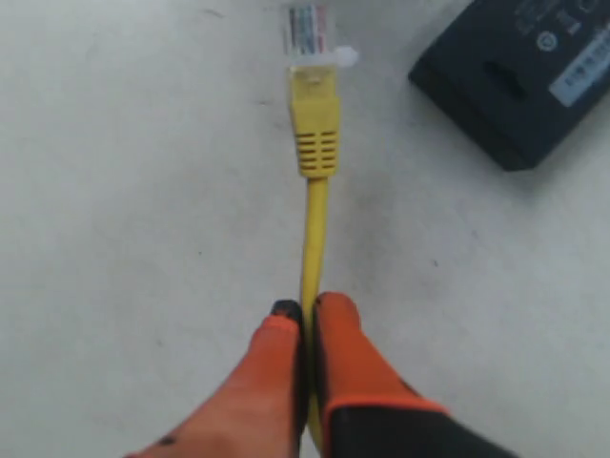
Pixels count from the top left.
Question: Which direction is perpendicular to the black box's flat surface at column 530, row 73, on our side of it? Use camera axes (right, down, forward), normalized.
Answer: (-0.05, 0.07, -1.00)

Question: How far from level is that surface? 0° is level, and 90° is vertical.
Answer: 1°

